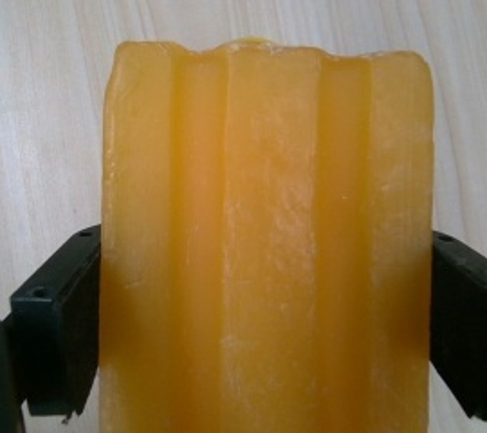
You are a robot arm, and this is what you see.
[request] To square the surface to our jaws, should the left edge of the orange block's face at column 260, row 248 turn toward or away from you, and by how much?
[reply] Turn it toward me by 1°
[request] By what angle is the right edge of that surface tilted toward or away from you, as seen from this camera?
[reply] Away from me by 5°
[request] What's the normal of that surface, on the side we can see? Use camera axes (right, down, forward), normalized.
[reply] x=0.04, y=0.00, z=-1.00
